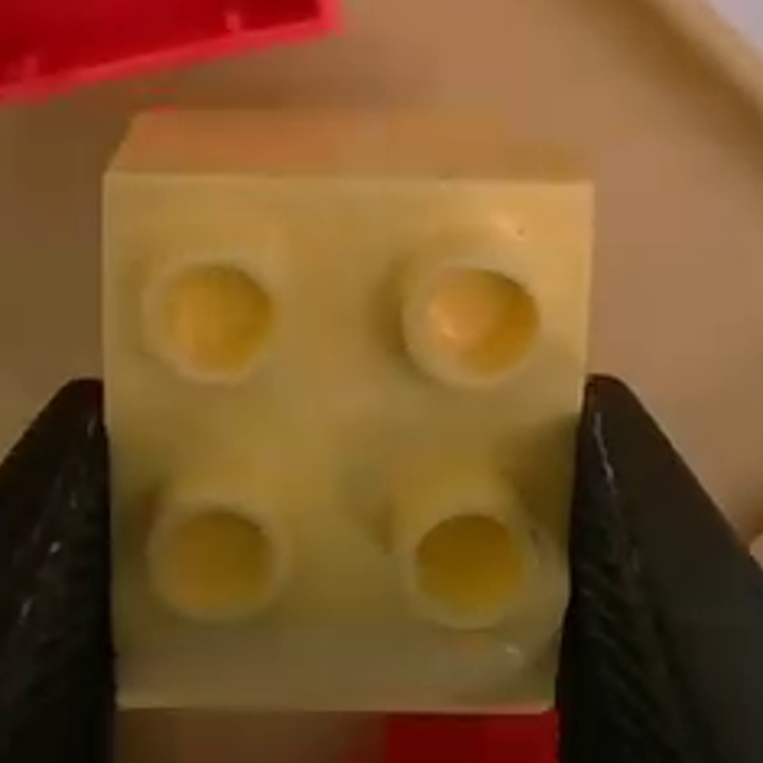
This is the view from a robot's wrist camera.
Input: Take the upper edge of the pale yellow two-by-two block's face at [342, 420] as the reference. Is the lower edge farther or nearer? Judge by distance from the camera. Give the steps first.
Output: Normal (right, down, forward): [0.02, 0.35, -0.94]
Result: Farther
